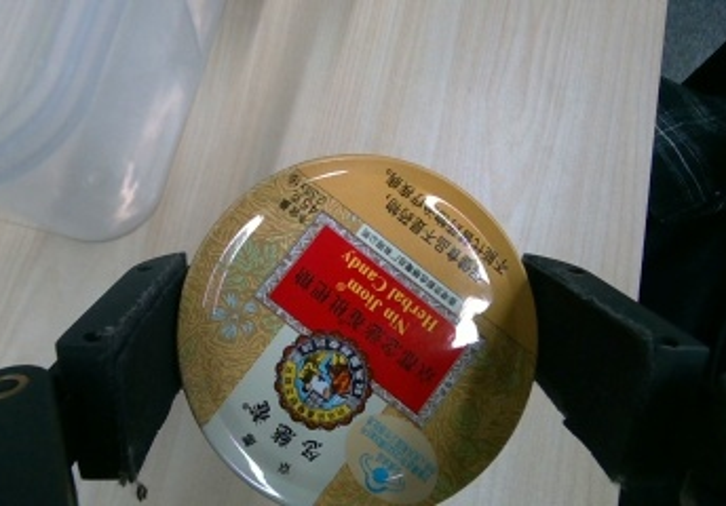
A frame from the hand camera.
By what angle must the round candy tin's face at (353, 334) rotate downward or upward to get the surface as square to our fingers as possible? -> Turn it 21° downward
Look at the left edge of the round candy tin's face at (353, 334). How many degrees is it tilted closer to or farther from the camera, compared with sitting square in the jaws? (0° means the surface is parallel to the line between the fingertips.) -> 2° closer to the camera
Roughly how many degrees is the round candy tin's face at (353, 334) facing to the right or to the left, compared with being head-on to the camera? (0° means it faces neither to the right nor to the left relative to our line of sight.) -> 7° to the right
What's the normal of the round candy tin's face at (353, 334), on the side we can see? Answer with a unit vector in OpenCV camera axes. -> (0.15, -0.07, -0.99)
